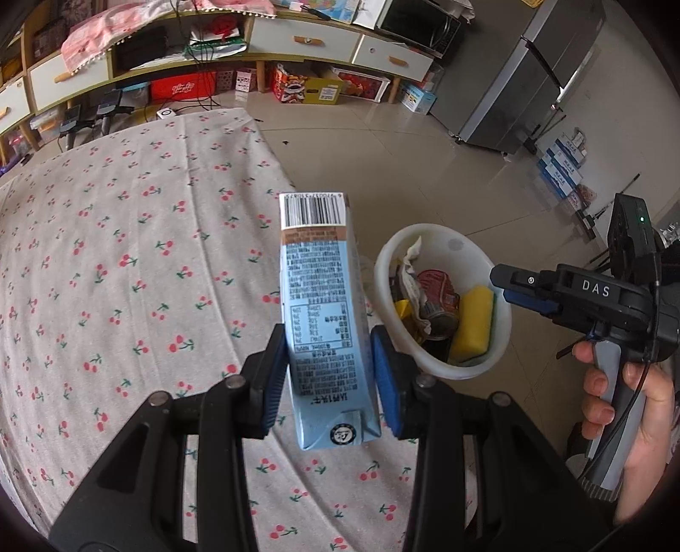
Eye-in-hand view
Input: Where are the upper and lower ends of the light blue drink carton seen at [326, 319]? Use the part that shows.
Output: [314, 190] and [340, 447]
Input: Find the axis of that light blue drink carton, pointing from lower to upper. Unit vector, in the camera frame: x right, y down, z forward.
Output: (-0.11, -0.97, 0.23)
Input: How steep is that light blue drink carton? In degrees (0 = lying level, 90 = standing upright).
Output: 12°
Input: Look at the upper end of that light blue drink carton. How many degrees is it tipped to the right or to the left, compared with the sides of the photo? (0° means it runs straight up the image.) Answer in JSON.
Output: {"direction": "left", "degrees": 6}
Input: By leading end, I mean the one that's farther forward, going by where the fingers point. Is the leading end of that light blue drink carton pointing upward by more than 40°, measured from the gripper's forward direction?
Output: yes
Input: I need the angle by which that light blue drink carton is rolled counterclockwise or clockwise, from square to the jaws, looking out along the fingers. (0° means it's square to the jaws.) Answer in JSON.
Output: {"direction": "CCW", "degrees": 7}
